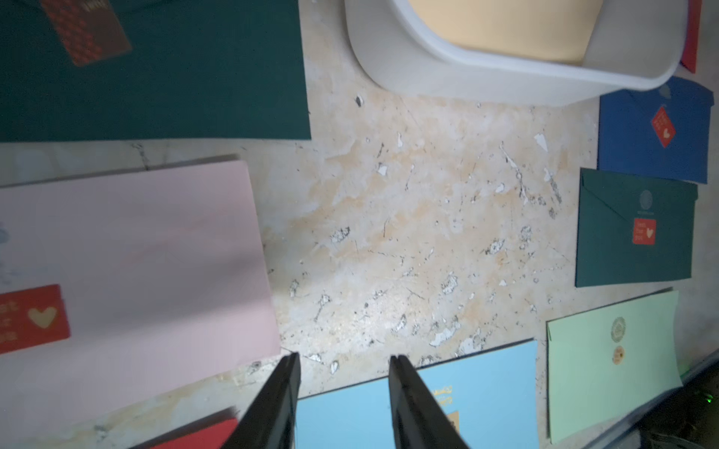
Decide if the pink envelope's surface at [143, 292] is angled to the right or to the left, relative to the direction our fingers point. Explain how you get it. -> Normal (right, down, forward): [0.35, 0.02, -0.94]
Fingers: [-0.04, -0.45, 0.89]
Result: Right.
